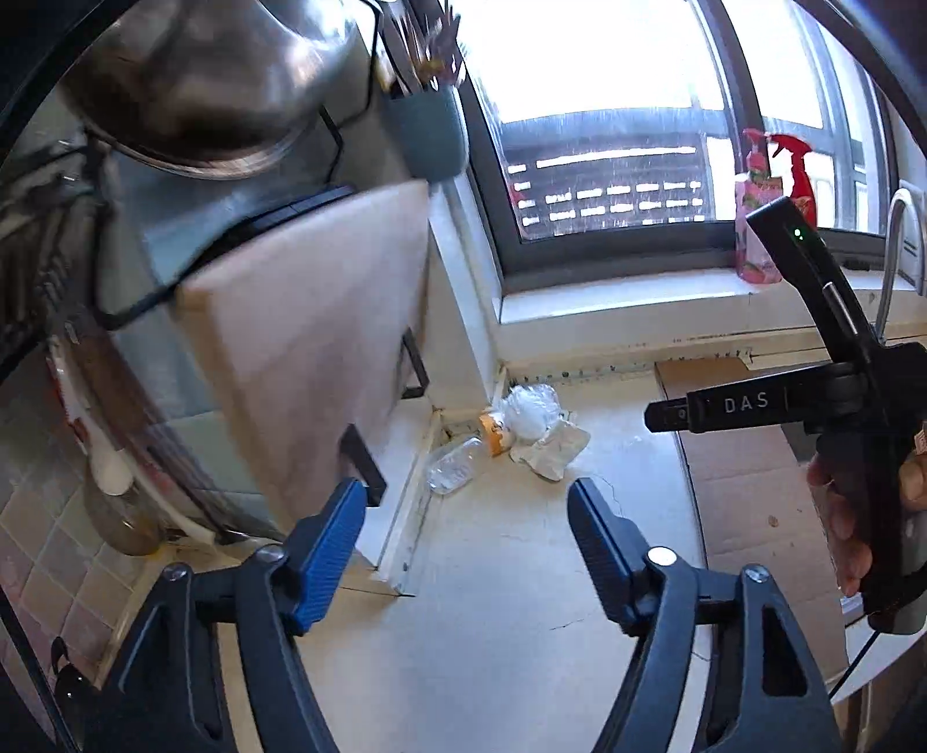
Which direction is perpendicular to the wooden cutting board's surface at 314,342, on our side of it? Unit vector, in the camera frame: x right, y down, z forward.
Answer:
(0.98, 0.14, -0.13)
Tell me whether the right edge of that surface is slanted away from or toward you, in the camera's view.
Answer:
Away
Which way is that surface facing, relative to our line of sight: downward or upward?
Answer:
Down
